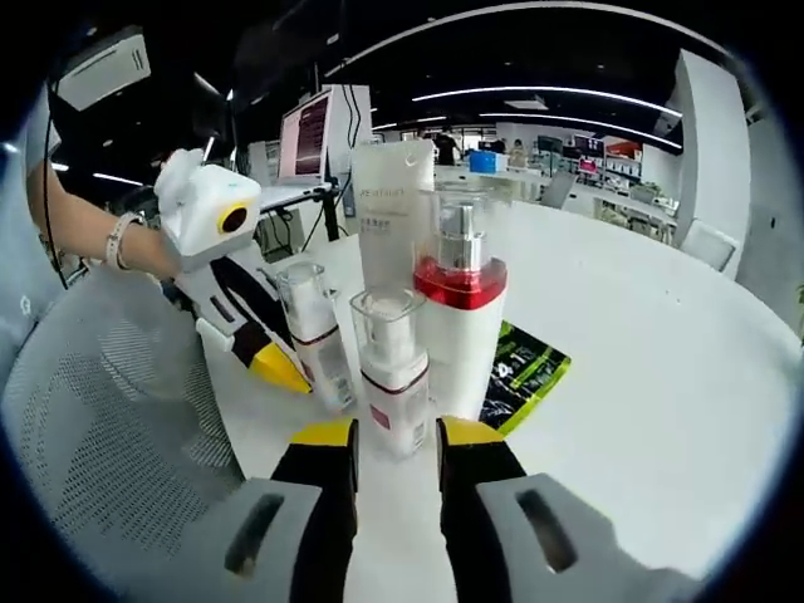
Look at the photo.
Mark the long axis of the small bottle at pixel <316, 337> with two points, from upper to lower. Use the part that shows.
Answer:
<298, 262> and <339, 411>
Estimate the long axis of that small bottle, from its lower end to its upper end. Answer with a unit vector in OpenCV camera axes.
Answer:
x=-0.04, y=-0.87, z=-0.50
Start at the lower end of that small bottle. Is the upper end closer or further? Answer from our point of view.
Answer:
Closer.
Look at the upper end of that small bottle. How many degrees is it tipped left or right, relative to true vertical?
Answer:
Right by 1°.
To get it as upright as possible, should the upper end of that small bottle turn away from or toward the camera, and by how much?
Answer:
Turn it toward the camera by 1°.
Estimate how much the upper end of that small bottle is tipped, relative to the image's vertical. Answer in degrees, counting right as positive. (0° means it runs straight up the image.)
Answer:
-16
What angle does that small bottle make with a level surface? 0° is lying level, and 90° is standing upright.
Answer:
89°.
